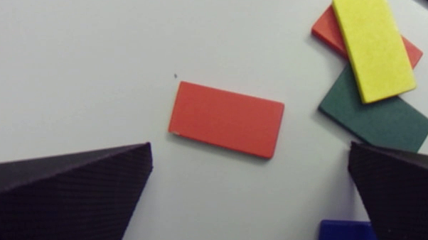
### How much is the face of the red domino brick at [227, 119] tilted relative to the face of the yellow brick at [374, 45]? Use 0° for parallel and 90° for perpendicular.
3 degrees

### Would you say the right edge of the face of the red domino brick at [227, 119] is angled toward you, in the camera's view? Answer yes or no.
yes

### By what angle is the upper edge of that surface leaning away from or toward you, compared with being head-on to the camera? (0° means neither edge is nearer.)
away by 5 degrees

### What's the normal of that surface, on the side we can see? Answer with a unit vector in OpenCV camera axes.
(-0.25, -0.09, -0.96)

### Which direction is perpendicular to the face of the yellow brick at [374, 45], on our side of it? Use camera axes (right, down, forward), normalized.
(-0.22, -0.05, -0.97)

